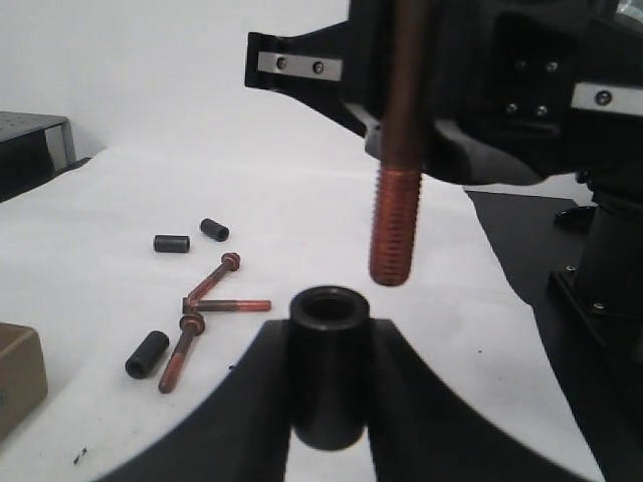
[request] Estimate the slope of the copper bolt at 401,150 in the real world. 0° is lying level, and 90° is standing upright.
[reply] 85°.
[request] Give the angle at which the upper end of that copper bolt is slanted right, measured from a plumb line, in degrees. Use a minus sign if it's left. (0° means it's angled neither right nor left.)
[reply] -2
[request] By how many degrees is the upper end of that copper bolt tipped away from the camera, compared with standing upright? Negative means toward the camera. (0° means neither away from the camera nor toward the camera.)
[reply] -5
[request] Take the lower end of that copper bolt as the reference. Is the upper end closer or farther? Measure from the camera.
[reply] Closer.
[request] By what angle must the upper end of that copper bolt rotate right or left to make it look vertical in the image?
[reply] Turn it left by 5°.
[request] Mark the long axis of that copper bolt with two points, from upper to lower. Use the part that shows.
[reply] 414,0 and 390,286
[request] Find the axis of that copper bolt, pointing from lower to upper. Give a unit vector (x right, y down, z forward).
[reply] [0.00, -0.87, -0.49]
